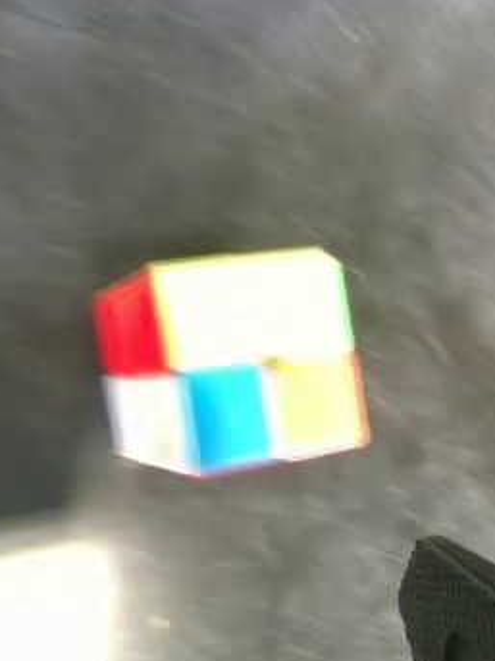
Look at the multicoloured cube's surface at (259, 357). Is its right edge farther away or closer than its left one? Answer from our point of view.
Farther away
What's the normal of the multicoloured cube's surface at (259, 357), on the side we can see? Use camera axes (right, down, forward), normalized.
x=0.49, y=-0.11, z=-0.86
